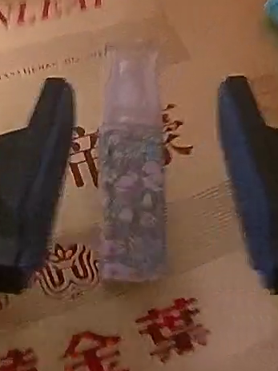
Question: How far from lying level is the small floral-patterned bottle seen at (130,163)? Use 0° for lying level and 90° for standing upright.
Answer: 5°

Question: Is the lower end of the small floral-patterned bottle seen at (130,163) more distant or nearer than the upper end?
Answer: Nearer

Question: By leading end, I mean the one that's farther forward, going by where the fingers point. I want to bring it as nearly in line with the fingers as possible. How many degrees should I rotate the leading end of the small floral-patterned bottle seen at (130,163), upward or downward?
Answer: Turn it down by 37°

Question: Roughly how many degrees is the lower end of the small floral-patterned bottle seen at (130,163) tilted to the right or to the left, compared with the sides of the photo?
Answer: Right by 1°

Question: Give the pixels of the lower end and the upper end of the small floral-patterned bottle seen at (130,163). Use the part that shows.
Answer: (134,283) and (128,42)

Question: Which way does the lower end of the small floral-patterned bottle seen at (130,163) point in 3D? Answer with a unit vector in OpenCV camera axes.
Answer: (0.02, 0.98, -0.20)

